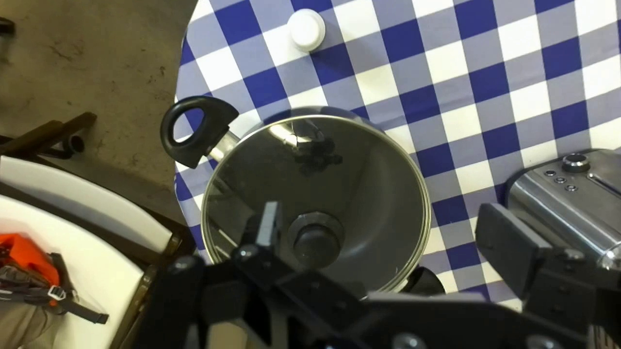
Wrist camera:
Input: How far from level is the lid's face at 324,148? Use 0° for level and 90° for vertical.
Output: 3 deg
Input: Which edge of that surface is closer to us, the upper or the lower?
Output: the upper edge
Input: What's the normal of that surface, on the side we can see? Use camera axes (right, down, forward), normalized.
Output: [-0.02, 0.40, -0.92]
